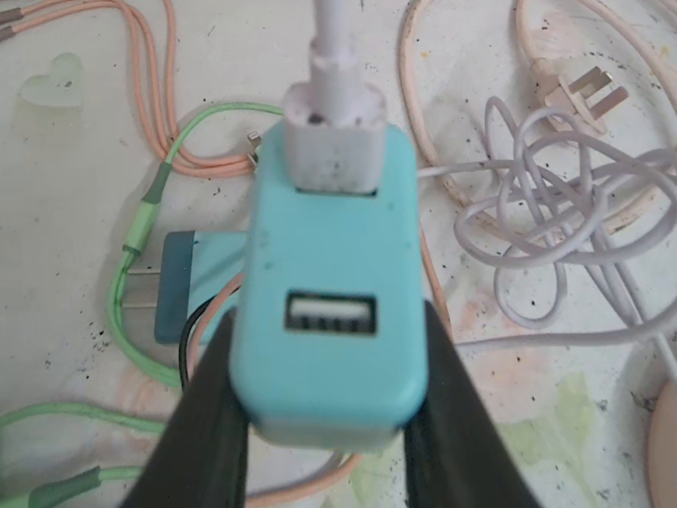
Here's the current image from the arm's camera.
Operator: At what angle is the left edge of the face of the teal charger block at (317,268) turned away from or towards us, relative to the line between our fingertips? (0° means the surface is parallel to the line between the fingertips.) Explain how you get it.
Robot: Normal (right, down, forward): (0.04, -0.27, -0.96)
Line between the fingertips: (1.00, -0.01, 0.03)
Result: Towards by 1 deg.
